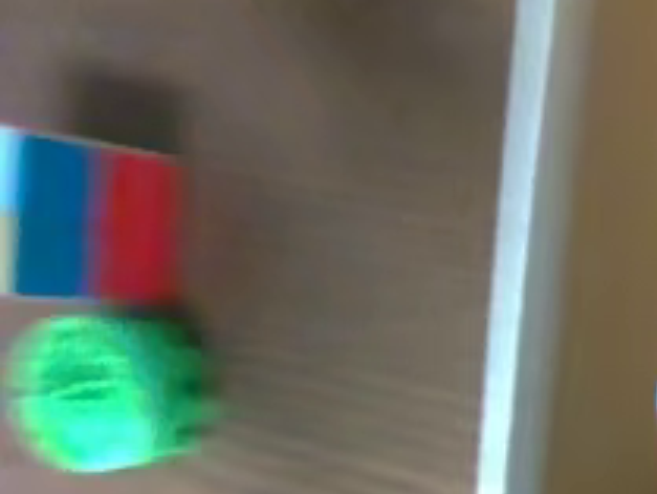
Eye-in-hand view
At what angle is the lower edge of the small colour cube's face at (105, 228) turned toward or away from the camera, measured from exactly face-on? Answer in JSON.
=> {"direction": "away", "degrees": 7}
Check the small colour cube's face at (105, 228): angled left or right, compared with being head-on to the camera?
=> right
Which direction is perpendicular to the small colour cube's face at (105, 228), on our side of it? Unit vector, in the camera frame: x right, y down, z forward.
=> x=0.69, y=0.11, z=-0.71
